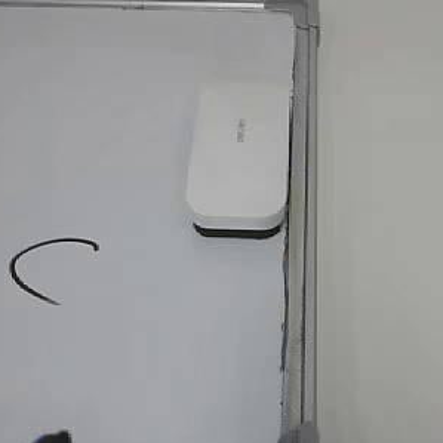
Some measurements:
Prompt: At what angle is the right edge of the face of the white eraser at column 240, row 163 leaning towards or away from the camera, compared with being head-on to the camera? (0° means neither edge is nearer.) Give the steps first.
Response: Normal (right, down, forward): [-0.04, -0.71, -0.70]
Result: 1° towards.

